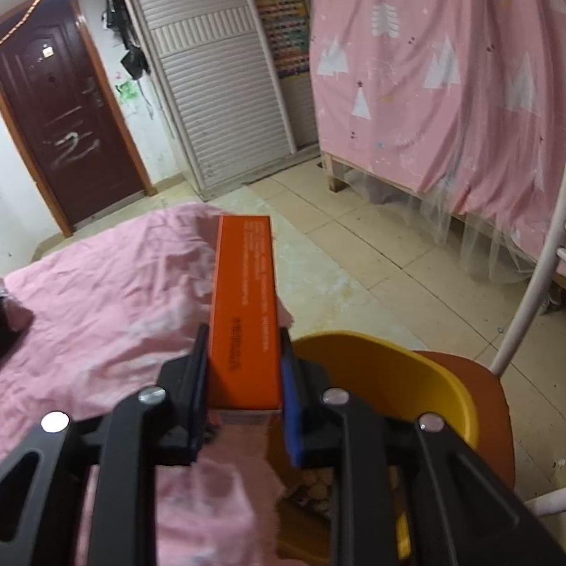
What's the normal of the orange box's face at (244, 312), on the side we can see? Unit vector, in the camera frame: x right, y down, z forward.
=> (0.11, -0.61, -0.78)
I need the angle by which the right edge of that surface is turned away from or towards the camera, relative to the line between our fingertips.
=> away by 1°
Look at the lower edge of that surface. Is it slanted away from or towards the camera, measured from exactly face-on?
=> towards
